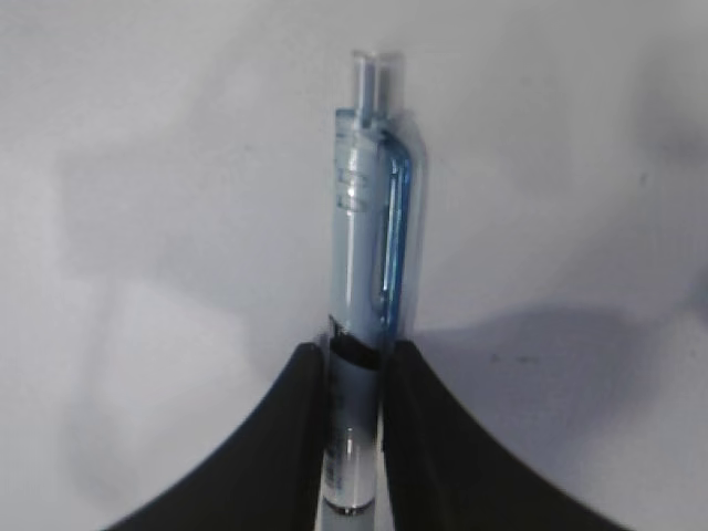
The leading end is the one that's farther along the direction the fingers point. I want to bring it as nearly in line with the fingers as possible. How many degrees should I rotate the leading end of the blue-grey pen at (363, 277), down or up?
turn it 75 deg down
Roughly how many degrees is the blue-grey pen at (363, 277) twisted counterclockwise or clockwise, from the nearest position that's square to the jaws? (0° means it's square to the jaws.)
2 deg clockwise
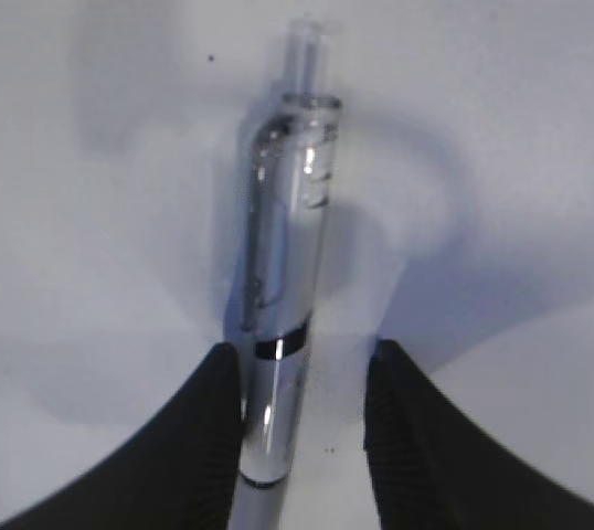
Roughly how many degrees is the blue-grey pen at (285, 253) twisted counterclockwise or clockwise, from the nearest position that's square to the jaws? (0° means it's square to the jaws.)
6 deg clockwise
